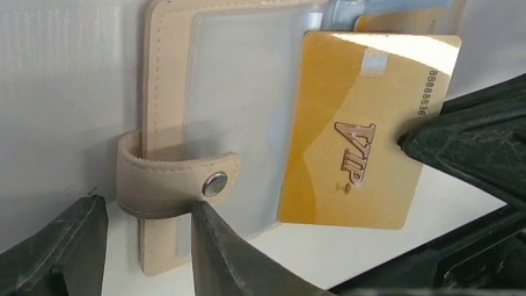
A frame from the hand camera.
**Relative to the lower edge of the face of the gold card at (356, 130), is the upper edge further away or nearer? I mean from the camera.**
Nearer

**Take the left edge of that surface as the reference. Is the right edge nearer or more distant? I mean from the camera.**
More distant

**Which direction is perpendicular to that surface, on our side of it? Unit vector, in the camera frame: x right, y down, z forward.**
x=0.17, y=0.47, z=-0.87

